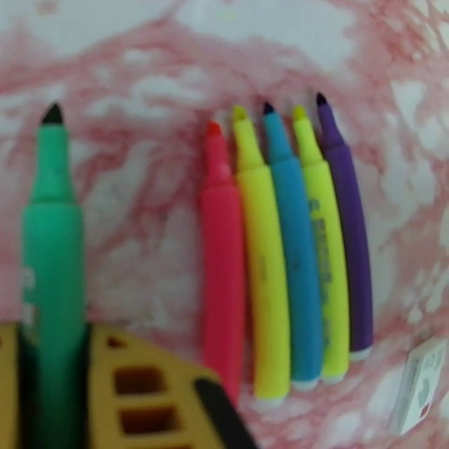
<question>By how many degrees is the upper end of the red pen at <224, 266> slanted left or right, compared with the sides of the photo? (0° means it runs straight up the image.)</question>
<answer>1 degree left</answer>
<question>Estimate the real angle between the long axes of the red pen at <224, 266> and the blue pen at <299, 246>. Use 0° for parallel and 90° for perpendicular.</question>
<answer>7 degrees</answer>
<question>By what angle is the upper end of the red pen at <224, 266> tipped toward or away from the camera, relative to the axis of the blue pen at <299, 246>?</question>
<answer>1 degree away</answer>
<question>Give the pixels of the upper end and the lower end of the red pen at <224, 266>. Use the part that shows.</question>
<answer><213, 121> and <219, 407></answer>
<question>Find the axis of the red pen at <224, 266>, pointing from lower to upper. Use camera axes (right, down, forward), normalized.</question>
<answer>[-0.08, -1.00, 0.05]</answer>
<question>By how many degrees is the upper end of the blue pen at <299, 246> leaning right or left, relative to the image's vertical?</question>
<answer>8 degrees left</answer>
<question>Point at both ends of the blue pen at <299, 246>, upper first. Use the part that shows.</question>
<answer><267, 103> and <307, 389></answer>
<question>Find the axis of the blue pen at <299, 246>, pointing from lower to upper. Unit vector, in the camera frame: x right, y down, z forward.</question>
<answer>[-0.20, -0.98, 0.03]</answer>
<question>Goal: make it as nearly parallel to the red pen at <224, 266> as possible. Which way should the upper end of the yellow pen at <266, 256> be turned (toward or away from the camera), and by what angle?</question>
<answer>turn it 2 degrees away from the camera</answer>
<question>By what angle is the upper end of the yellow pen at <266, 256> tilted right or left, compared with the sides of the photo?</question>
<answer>6 degrees left</answer>
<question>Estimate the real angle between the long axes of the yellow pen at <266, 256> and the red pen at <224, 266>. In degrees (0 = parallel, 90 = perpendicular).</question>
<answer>5 degrees</answer>
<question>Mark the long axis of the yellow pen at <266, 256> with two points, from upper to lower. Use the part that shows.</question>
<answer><237, 105> and <271, 405></answer>
